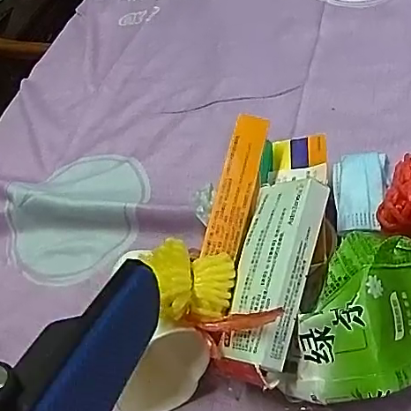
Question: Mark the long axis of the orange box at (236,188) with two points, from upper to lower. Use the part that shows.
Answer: (255,115) and (219,261)

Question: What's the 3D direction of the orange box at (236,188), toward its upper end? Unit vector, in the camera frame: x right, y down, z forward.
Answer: [0.24, -0.88, 0.41]

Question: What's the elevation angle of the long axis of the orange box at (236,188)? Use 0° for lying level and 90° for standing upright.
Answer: 6°

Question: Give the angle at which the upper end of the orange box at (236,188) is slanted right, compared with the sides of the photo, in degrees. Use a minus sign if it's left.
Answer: 14

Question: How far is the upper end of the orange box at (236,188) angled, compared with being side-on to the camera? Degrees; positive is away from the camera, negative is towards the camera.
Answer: 28

